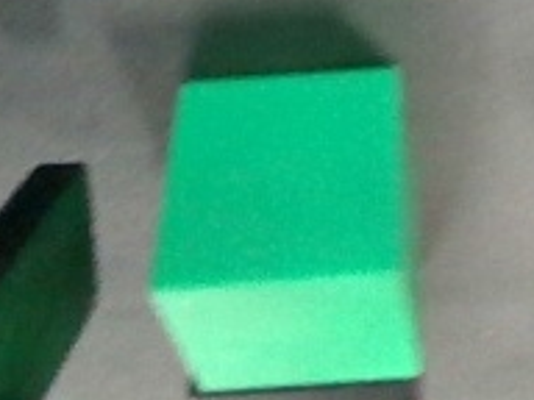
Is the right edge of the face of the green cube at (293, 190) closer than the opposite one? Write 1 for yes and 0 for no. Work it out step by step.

Normal (right, down, forward): x=-0.17, y=-0.57, z=-0.81
Result: 1

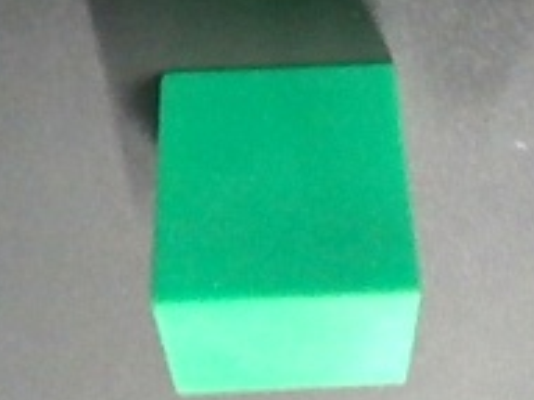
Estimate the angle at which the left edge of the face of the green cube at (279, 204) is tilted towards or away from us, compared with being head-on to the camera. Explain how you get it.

Normal (right, down, forward): x=-0.04, y=-0.45, z=-0.89
Result: Away from us by 2°.

